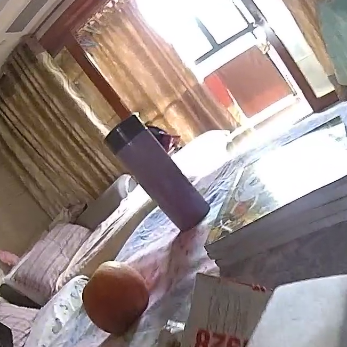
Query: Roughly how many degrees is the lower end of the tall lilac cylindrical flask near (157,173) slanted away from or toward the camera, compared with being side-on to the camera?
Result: 2 degrees away from the camera.
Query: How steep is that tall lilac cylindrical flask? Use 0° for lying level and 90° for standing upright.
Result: 85 degrees.
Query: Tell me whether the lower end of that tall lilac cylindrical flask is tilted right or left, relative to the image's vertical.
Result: Right.
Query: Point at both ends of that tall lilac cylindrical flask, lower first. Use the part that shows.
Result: (197,224) and (119,123)
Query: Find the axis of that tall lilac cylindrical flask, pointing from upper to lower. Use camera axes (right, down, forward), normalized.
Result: x=0.61, y=0.79, z=0.06
